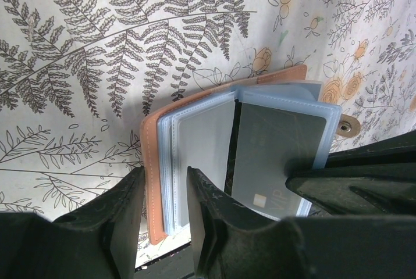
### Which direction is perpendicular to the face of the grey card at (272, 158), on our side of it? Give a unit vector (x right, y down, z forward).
x=-0.36, y=0.42, z=-0.83

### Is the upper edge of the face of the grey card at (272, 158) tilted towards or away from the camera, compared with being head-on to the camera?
towards

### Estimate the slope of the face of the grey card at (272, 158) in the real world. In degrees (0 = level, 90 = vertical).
59 degrees

